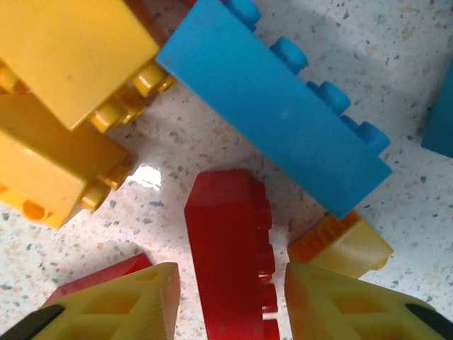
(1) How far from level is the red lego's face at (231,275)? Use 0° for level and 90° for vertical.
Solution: 1°
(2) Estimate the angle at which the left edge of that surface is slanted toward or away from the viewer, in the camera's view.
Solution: away from the viewer by 2°
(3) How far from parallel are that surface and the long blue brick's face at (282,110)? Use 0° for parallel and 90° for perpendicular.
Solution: 2°
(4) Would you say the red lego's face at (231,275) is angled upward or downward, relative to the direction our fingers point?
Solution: upward
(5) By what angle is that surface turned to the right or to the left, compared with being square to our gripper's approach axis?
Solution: to the left by 2°
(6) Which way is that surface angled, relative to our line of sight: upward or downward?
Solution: downward
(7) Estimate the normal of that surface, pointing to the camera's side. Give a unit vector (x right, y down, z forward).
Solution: (-0.05, 0.30, -0.95)
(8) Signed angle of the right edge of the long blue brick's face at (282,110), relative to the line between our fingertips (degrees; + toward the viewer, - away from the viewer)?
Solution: 1
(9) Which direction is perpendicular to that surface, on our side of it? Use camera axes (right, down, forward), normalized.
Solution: (-0.02, 0.32, -0.95)
